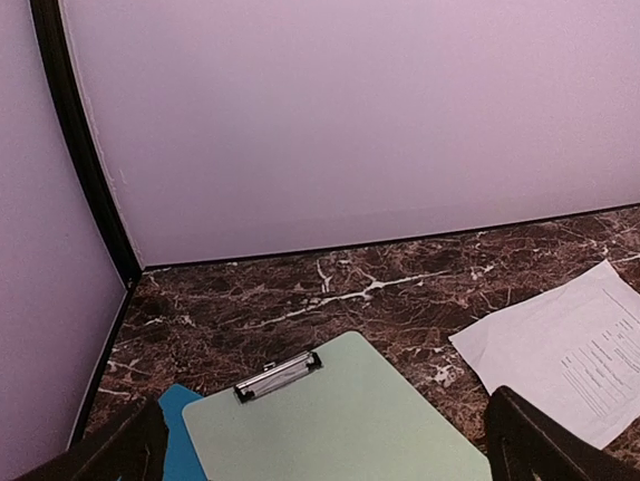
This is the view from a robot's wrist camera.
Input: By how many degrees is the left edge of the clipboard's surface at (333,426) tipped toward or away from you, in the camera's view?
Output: 3° away from me
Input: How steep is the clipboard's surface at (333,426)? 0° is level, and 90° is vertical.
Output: 2°
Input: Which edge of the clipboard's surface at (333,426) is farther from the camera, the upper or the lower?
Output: the upper edge
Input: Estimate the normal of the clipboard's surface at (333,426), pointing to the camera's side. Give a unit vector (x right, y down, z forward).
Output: [-0.07, -0.83, -0.56]
